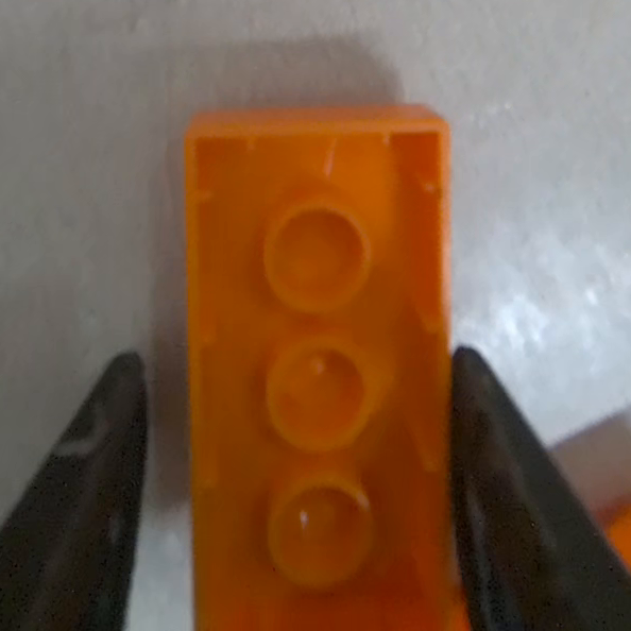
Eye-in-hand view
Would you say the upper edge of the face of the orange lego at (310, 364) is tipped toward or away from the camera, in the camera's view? toward
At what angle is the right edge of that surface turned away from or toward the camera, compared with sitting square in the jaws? 1° away
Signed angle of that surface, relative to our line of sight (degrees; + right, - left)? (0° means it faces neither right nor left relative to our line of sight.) 3
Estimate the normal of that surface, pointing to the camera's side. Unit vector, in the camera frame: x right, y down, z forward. x=0.06, y=0.41, z=-0.91
